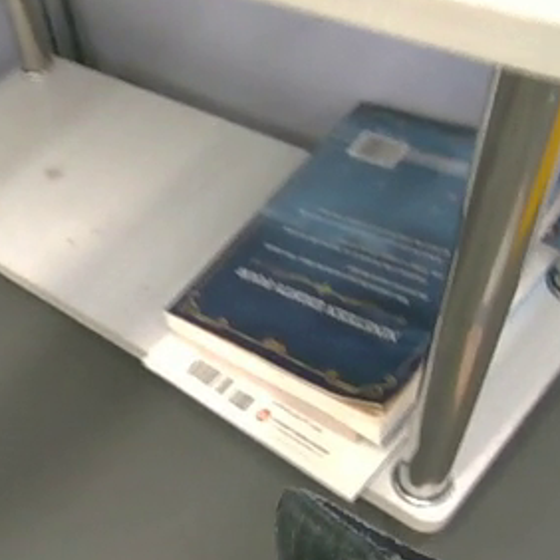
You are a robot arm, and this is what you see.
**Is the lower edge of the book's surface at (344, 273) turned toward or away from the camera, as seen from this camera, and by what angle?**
43 degrees toward the camera

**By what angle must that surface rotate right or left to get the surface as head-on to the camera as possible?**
turn it 4 degrees right

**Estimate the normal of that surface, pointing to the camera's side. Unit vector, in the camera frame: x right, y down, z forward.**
x=-0.11, y=-0.67, z=-0.73

